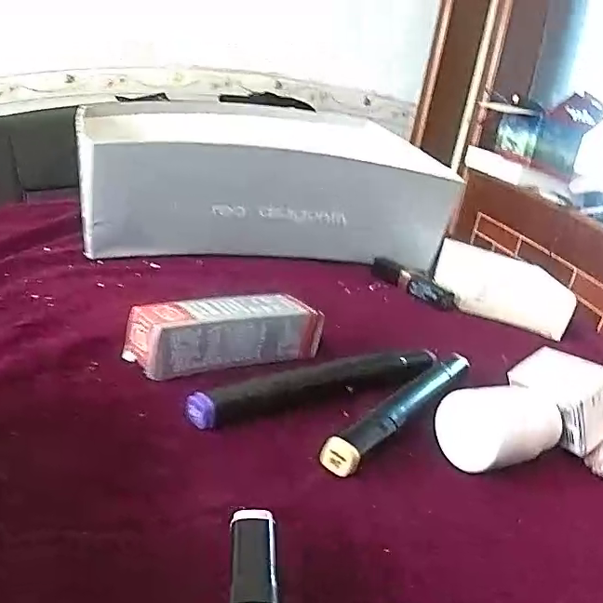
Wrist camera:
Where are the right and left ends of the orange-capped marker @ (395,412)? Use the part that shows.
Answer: (465,358) and (325,468)
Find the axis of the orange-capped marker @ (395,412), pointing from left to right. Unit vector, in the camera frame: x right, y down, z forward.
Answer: [0.52, -0.19, 0.83]
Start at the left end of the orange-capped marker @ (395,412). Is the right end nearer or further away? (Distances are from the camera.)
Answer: Further away
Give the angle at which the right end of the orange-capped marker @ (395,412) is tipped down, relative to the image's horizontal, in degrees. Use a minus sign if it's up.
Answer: -38
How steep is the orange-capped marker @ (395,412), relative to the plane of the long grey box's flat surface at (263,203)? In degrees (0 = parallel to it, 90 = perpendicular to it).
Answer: 37 degrees
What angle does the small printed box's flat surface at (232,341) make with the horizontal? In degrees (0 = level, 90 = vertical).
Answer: 82 degrees
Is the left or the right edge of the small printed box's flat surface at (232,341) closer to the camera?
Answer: Left
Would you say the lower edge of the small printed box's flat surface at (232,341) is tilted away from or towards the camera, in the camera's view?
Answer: Away
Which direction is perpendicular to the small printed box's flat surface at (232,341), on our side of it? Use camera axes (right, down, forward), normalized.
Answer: [0.60, 0.25, -0.76]
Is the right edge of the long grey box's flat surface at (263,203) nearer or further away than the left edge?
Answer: Further away
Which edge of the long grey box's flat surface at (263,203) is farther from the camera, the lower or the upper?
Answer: Lower
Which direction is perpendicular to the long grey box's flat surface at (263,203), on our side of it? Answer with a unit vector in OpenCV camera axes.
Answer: [0.30, 0.53, -0.80]
